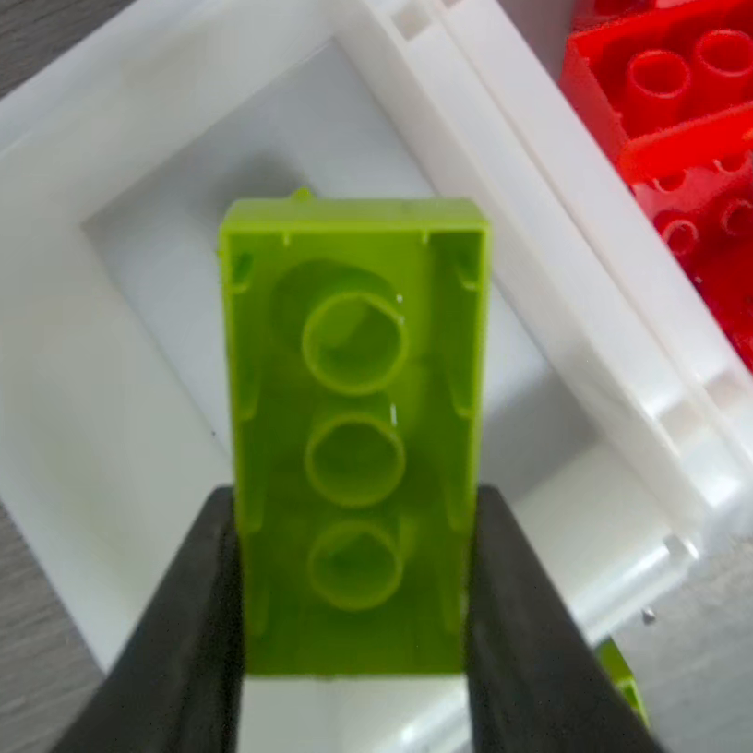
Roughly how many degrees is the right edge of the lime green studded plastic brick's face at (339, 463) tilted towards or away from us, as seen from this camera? 0 deg
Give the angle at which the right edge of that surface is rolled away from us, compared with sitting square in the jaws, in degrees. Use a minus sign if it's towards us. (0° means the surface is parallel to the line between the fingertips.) 0
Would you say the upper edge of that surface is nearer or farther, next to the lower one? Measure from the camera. nearer
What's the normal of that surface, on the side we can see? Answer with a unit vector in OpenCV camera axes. [0.05, 0.41, -0.91]
